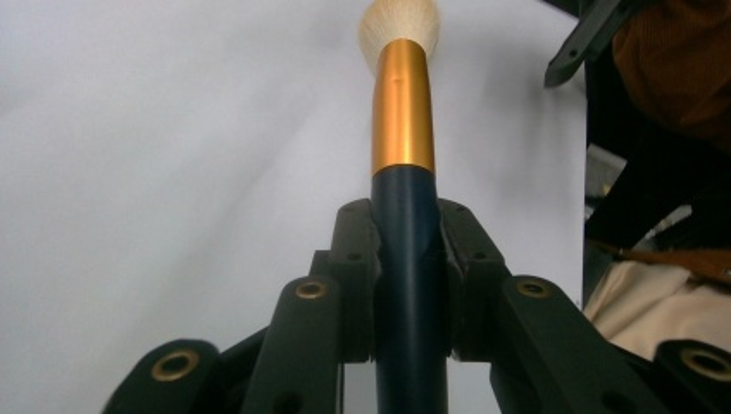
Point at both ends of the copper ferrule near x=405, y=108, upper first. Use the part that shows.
x=401, y=39 and x=409, y=173

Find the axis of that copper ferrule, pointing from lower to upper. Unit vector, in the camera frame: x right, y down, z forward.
x=0.01, y=-0.89, z=0.46

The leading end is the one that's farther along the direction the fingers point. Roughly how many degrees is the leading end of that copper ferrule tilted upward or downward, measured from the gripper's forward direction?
Upward by 45°.

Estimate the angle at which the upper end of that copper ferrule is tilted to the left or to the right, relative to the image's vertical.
To the left by 3°.

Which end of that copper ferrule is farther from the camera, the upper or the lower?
The upper end.

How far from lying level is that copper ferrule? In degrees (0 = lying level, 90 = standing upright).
9°.

